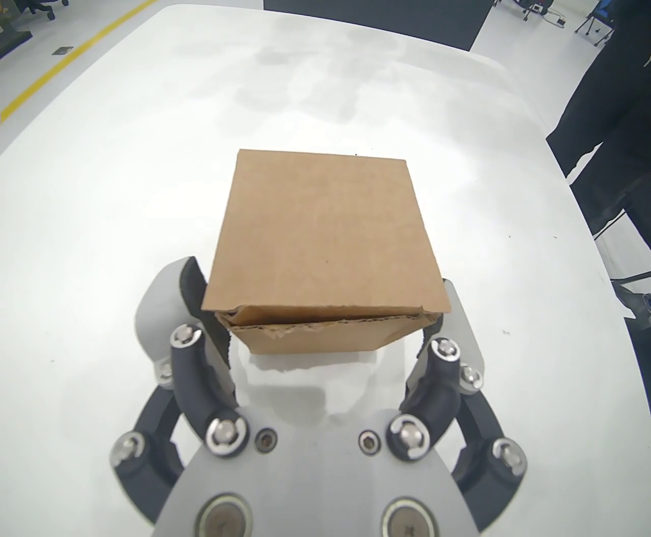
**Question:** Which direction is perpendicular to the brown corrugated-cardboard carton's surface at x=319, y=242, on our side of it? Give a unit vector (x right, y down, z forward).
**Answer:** (0.10, -0.48, -0.87)

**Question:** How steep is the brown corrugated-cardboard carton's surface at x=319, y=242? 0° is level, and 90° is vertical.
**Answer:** 4 deg

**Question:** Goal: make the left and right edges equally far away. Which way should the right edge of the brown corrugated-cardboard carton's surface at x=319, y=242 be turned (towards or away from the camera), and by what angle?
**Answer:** turn it towards the camera by 5 deg

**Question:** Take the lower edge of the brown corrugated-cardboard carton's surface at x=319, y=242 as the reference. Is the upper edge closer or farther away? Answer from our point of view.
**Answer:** farther away

